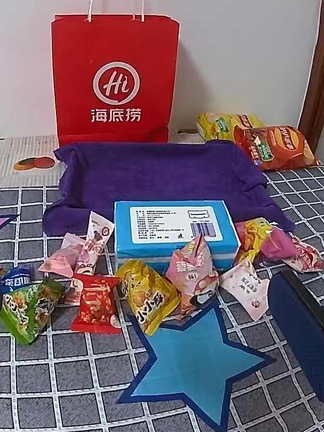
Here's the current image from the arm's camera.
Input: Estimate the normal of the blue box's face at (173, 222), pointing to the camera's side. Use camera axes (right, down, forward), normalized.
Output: x=0.11, y=-0.71, z=-0.70
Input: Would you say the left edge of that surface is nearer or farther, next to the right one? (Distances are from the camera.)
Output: nearer
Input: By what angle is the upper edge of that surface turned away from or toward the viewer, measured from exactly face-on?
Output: 44 degrees away
